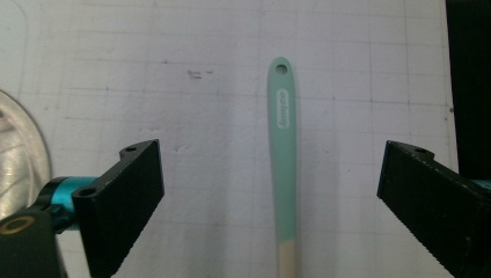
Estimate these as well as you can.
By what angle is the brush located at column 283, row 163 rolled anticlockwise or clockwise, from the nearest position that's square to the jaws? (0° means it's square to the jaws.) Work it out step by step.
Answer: Ends: upper column 278, row 57; lower column 288, row 277
Axis, lower to upper (right, down, forward): x=-0.03, y=-0.99, z=0.14
Fingers: x=0.00, y=-0.30, z=0.95
Result: 2° anticlockwise.
